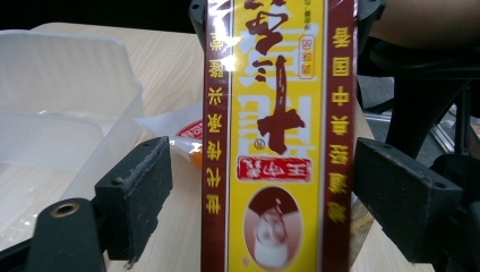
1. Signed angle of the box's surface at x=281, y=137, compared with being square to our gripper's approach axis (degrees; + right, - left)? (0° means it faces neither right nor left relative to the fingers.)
-7
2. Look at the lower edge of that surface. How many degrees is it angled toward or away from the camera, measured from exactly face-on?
0 degrees
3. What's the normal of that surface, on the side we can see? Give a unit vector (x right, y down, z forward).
[-0.11, 0.00, -0.99]
